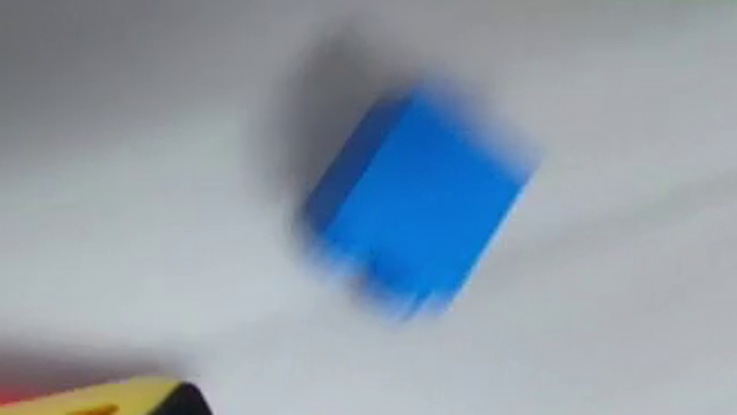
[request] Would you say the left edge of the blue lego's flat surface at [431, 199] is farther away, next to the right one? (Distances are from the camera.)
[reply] Nope
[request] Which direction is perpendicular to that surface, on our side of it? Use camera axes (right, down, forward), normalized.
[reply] (0.33, 0.03, -0.94)
